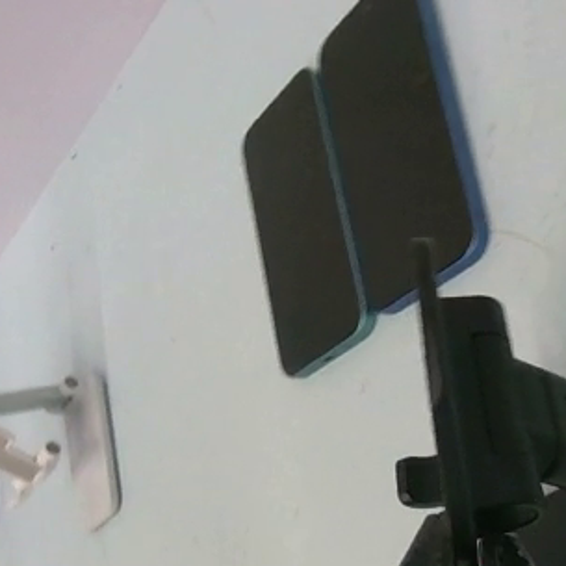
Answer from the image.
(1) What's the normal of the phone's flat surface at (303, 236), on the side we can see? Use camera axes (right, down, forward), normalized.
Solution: x=-0.83, y=-0.15, z=-0.53
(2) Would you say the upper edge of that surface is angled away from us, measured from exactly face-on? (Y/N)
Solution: Y
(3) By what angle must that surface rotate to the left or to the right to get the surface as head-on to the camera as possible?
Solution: turn it to the right by 56°
